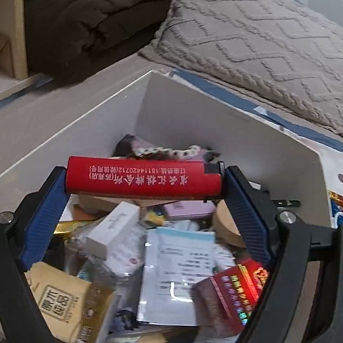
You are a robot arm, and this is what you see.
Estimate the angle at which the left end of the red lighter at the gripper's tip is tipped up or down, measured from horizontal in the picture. up by 2°
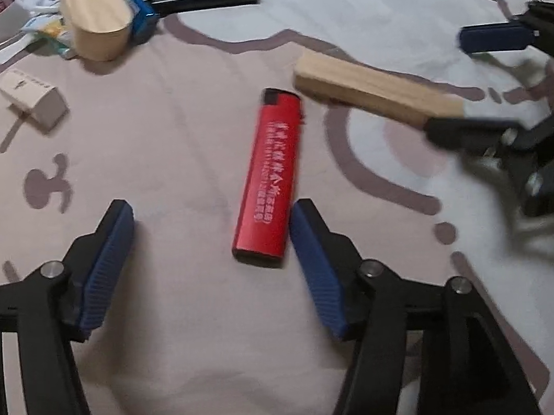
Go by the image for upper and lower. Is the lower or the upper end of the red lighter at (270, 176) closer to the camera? lower
